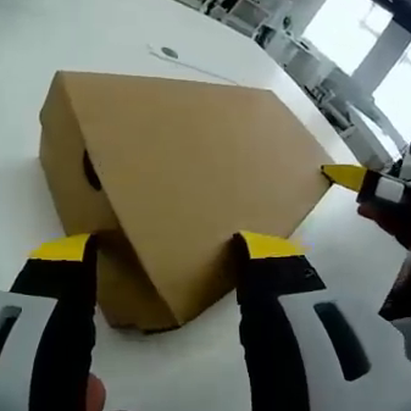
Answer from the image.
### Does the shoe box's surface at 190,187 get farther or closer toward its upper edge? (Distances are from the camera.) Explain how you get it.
Normal (right, down, forward): (0.52, -0.48, -0.71)
Result: farther

